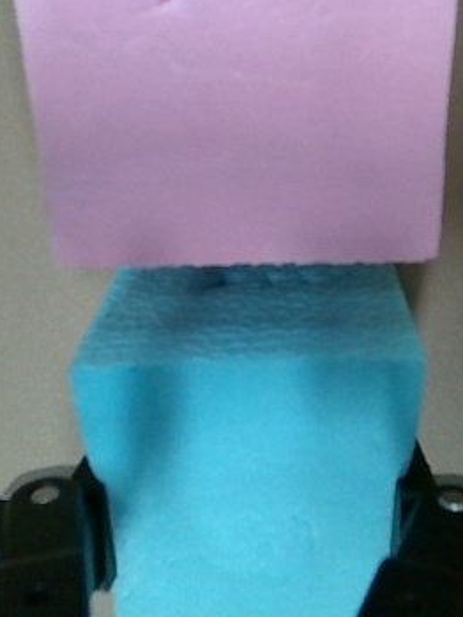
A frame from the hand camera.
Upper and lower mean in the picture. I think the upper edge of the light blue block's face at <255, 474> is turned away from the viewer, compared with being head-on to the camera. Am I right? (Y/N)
N

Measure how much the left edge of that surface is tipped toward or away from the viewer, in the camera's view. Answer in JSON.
{"direction": "away", "degrees": 2}

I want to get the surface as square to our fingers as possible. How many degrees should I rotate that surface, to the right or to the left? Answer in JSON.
{"turn": "left", "degrees": 2}

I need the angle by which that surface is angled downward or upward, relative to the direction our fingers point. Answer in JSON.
{"direction": "down", "degrees": 14}

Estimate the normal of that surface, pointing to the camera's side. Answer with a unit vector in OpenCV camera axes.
x=-0.06, y=0.47, z=-0.88

